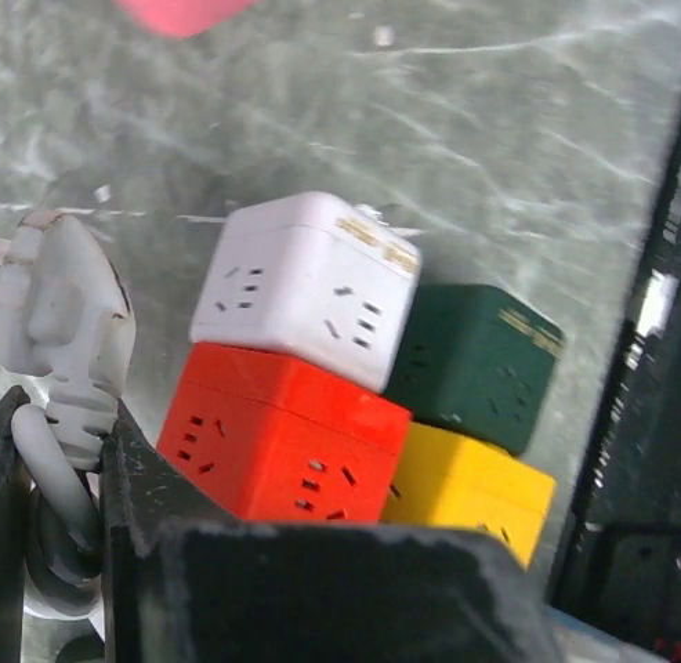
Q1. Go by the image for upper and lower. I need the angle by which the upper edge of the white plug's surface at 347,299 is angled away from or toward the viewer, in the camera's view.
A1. Away from the viewer by 5°.

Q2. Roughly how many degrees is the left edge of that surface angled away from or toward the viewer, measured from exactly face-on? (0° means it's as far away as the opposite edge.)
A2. Toward the viewer by 38°.

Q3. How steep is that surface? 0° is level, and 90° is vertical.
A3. 24°.

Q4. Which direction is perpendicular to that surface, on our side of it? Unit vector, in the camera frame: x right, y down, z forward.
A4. x=0.61, y=-0.02, z=-0.79

